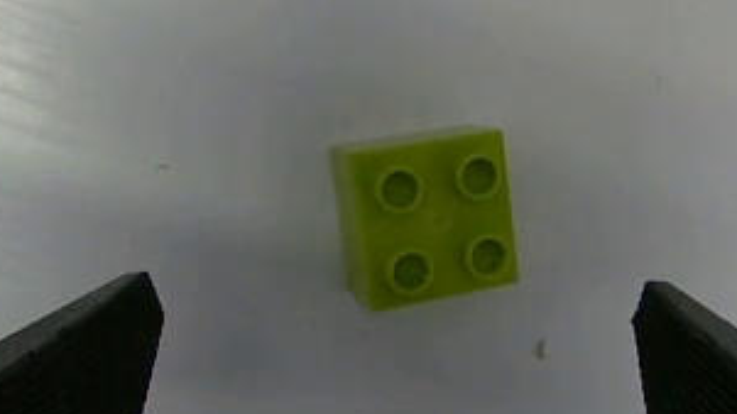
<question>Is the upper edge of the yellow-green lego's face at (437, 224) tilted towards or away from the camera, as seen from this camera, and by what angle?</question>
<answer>8 degrees towards</answer>
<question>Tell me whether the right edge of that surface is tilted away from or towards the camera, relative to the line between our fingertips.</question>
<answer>away</answer>
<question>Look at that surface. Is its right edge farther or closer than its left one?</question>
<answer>farther</answer>
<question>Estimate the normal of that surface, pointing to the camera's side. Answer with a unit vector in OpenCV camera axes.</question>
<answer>x=0.25, y=0.11, z=-0.96</answer>
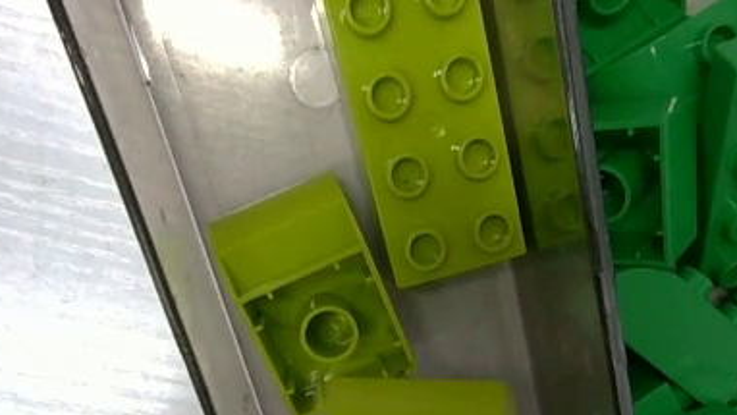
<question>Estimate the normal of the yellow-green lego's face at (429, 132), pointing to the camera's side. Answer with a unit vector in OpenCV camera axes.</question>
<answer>x=0.08, y=0.07, z=-0.99</answer>
